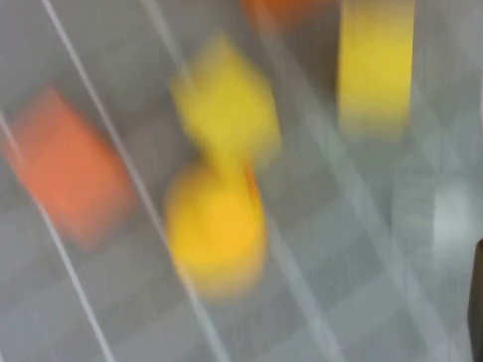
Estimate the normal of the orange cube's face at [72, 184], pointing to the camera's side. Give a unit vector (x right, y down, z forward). x=-0.23, y=-0.14, z=-0.96
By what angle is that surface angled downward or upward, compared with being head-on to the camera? 9° up
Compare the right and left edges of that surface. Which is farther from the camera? left
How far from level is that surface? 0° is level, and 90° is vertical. 9°
